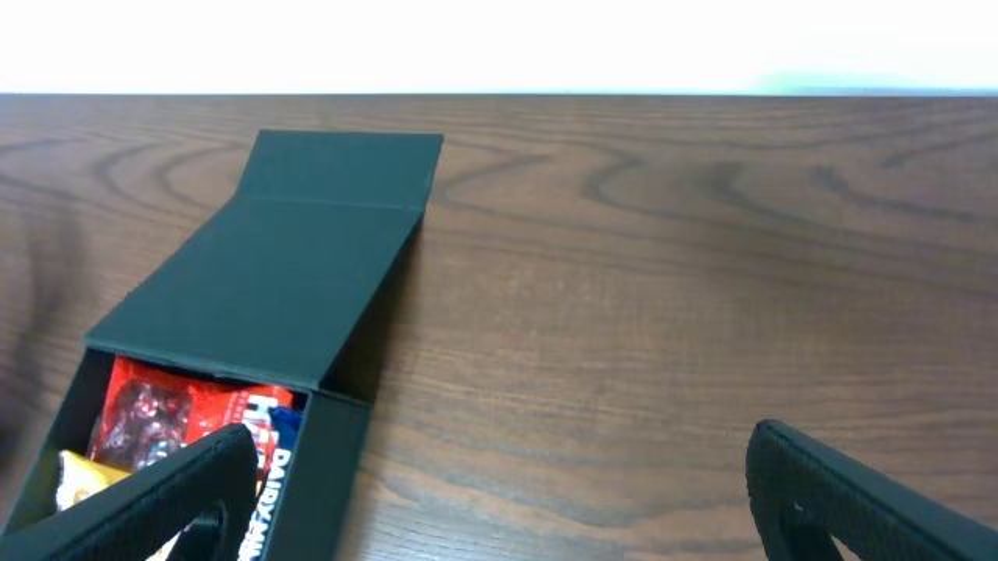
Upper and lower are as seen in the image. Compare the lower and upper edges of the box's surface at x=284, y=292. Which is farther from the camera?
Upper.
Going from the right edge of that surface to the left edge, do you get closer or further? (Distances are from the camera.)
Further.
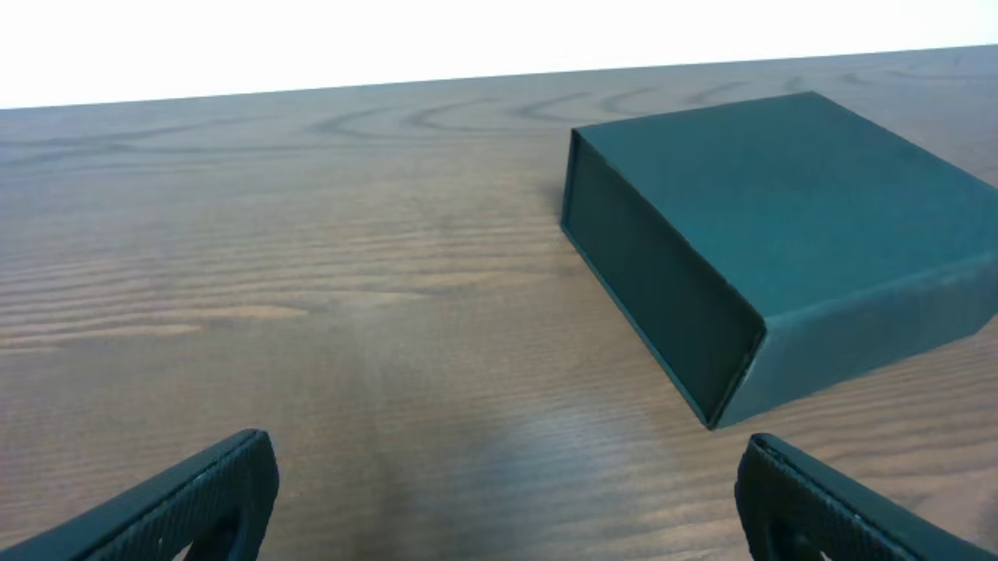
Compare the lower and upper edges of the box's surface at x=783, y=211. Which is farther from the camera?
Upper.
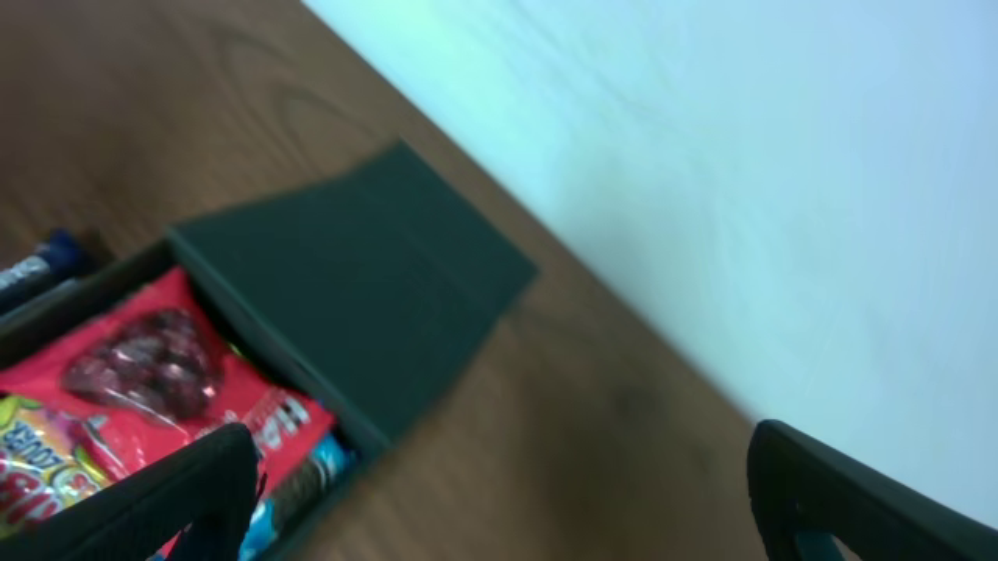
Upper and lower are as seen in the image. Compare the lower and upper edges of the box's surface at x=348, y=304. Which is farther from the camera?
Upper.
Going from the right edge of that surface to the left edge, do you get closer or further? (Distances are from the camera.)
Closer.
